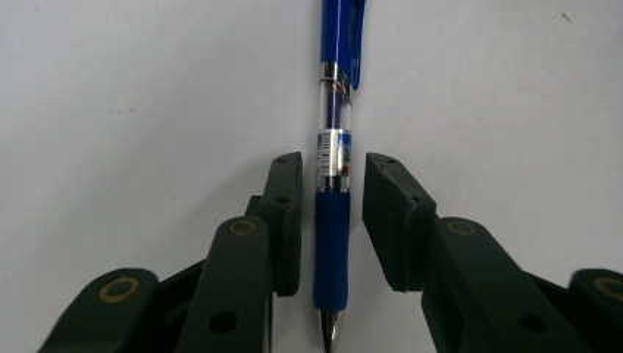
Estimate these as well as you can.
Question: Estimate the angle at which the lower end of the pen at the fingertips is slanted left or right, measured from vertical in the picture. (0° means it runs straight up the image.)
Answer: Left by 2°.

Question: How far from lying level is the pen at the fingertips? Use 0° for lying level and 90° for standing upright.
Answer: 2°.

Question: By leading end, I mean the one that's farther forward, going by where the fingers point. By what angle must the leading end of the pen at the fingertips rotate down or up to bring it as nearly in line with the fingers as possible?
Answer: Turn it down by 73°.

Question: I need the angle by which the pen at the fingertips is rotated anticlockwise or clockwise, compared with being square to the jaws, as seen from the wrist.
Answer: Clockwise by 2°.

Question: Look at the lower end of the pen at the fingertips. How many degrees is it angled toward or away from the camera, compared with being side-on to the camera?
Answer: 0°.

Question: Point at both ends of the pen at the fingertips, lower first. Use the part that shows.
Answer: [326, 352] and [341, 0]

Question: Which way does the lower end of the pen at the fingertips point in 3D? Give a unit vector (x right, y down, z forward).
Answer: (-0.04, 1.00, 0.01)

